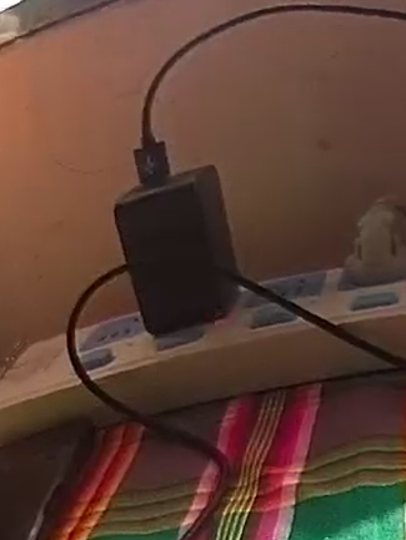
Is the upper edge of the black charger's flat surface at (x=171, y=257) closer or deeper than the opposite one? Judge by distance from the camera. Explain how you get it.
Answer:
Normal (right, down, forward): (-0.05, 0.27, -0.96)
Result: Closer.
